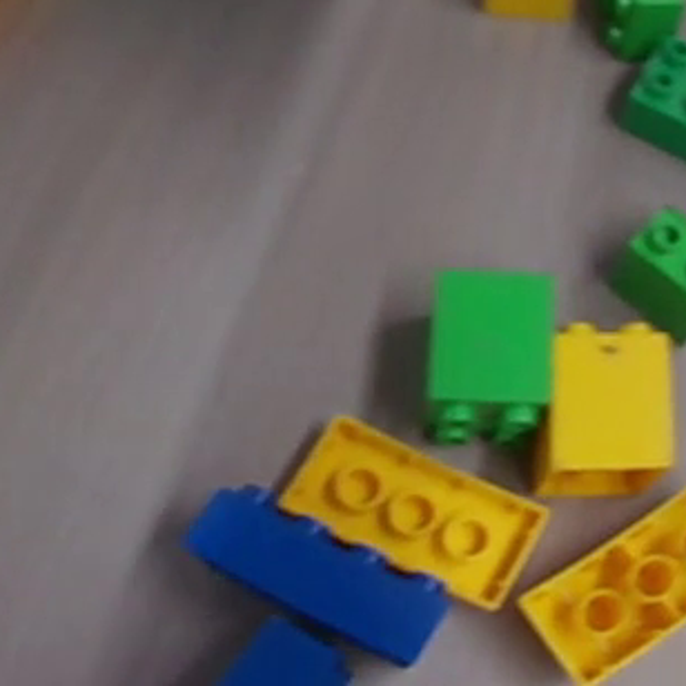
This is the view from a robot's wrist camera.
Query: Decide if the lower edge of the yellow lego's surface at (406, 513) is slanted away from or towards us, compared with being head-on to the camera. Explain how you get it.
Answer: Normal (right, down, forward): (-0.02, -0.37, -0.93)
Result: Towards us.
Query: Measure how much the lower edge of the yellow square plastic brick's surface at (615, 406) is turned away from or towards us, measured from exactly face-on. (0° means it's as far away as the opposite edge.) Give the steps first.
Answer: Normal (right, down, forward): (-0.04, -0.37, -0.93)
Result: 18° towards us.
